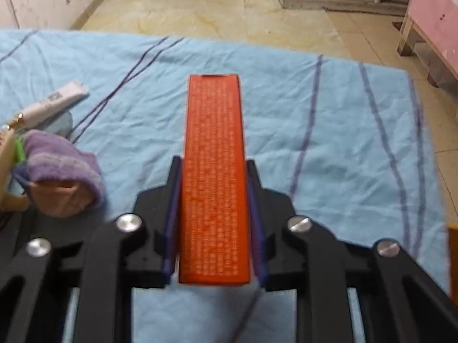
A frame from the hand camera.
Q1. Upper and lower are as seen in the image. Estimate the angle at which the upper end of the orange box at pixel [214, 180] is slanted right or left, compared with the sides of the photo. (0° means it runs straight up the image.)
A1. left by 2 degrees

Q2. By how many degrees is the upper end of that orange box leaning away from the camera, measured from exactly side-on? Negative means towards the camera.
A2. 24

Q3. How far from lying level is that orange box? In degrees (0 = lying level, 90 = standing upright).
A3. 11 degrees

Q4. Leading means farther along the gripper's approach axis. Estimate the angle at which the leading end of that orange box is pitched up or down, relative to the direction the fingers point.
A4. up by 38 degrees

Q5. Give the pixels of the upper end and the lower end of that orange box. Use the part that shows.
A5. [211, 74] and [217, 285]

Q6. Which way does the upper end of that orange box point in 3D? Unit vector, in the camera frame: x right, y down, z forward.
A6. (-0.05, -0.92, 0.38)

